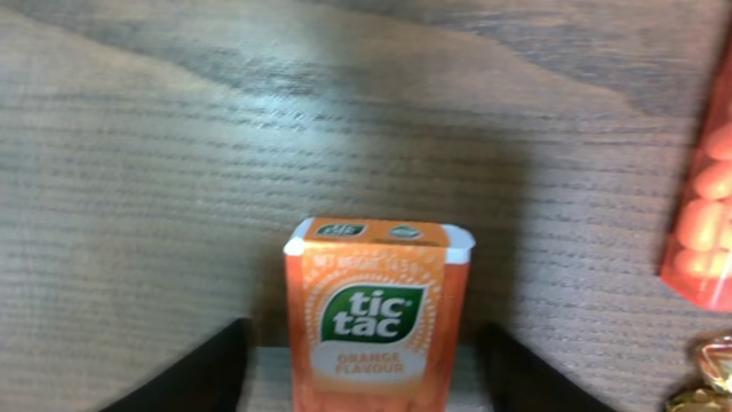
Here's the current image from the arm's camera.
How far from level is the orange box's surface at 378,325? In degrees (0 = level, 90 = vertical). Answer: 3°.
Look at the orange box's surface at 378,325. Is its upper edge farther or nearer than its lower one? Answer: Nearer.
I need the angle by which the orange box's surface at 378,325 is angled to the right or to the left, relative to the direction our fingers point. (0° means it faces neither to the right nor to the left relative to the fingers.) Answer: 4° right.
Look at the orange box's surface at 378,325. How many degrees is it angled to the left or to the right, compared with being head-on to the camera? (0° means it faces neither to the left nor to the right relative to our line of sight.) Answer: 4° right.
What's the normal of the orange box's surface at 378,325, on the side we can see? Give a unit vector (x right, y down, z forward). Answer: [0.03, 0.27, -0.96]
